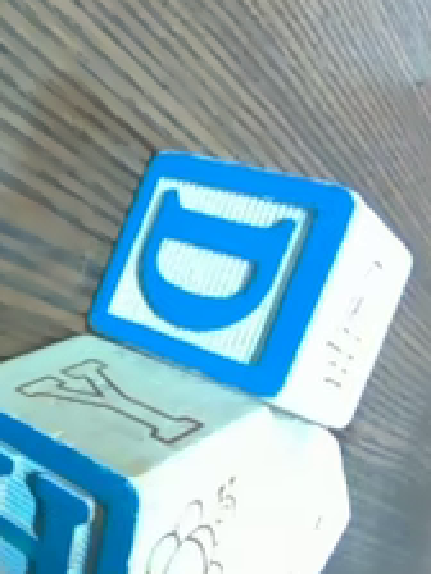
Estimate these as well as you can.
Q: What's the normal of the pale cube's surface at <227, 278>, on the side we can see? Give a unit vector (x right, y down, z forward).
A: [-0.37, -0.21, -0.90]
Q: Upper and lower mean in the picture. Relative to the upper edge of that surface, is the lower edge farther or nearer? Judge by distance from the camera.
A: nearer
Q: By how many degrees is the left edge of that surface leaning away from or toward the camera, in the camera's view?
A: 22 degrees away from the camera
